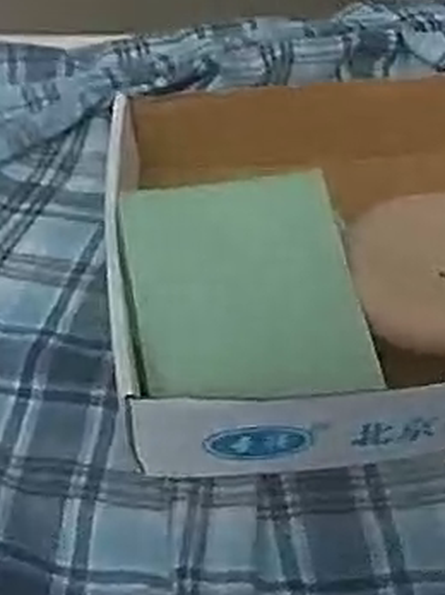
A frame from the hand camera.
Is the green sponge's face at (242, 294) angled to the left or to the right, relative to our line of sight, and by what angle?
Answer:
to the right by 1 degree
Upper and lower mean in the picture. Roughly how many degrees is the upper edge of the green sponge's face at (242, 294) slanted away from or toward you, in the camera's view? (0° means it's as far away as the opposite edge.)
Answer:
away from me by 28 degrees
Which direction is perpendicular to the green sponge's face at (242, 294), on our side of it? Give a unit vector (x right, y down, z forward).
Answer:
(0.00, -0.47, -0.88)
